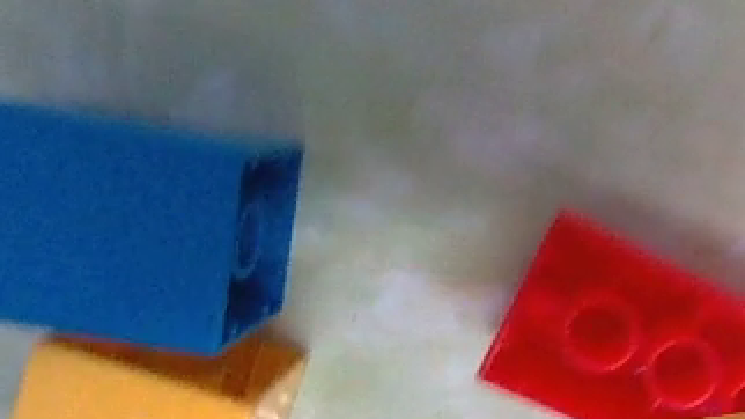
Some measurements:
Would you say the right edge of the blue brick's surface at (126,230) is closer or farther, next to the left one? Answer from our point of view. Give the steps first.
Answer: Normal (right, down, forward): [-0.20, 0.07, -0.98]
Result: Closer.
